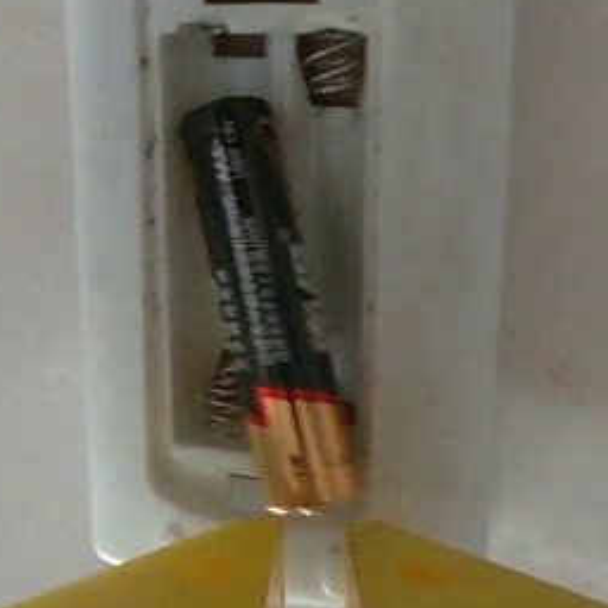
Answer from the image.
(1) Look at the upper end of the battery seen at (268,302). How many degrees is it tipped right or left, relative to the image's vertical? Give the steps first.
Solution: Ends: upper (222,99); lower (315,511)
Result: 13 deg left
